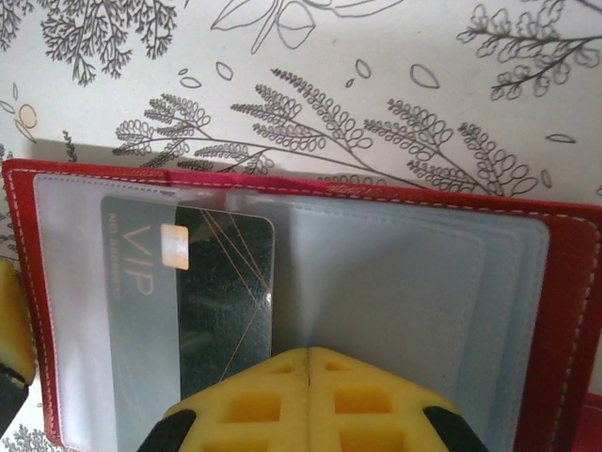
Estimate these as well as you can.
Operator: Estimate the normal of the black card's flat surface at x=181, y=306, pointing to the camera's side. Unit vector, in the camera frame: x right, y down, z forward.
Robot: x=-0.38, y=0.20, z=-0.90
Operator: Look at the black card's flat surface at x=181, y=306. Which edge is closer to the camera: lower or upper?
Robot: The upper edge.
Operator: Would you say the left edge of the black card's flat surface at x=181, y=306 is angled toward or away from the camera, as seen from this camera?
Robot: Away from the camera.
